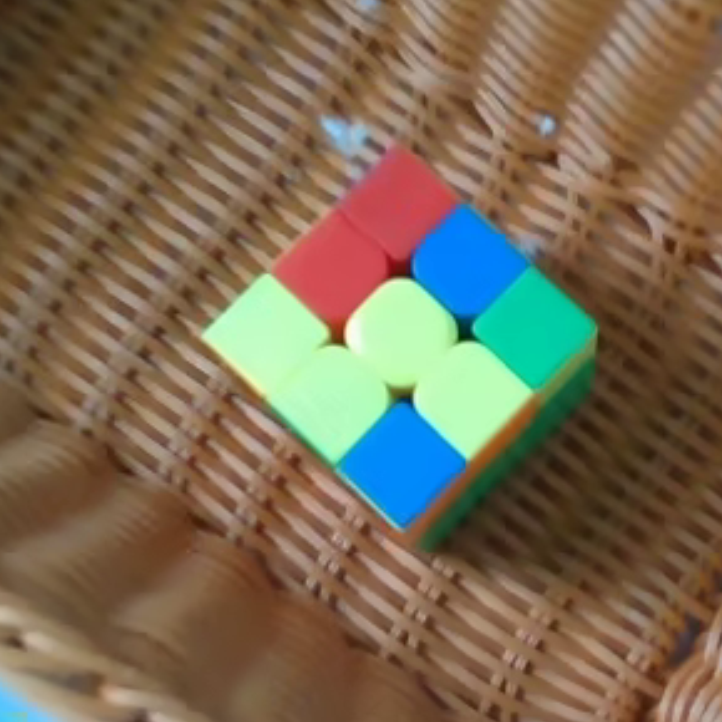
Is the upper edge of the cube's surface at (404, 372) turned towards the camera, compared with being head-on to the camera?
No.
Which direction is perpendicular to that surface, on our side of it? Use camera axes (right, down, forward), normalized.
(-0.08, -0.24, -0.97)
